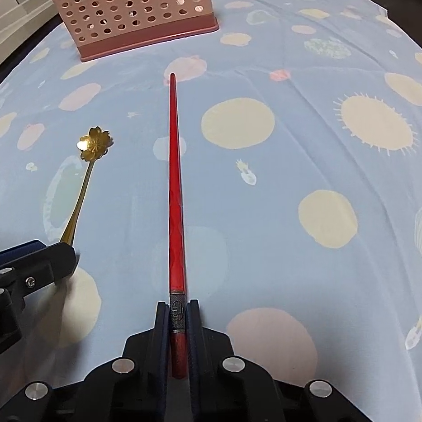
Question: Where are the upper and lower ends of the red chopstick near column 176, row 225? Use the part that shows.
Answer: column 172, row 73 and column 180, row 378

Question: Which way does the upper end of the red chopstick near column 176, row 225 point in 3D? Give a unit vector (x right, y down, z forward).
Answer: x=-0.09, y=-0.81, z=0.58

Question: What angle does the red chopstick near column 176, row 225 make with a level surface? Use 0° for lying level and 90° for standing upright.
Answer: 3°

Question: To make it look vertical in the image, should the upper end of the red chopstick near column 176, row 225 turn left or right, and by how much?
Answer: turn it right by 1°

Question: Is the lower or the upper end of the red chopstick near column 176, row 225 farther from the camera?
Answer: upper

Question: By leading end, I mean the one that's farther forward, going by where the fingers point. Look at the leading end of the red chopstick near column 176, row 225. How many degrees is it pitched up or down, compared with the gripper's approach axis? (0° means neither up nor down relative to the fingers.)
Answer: up by 45°

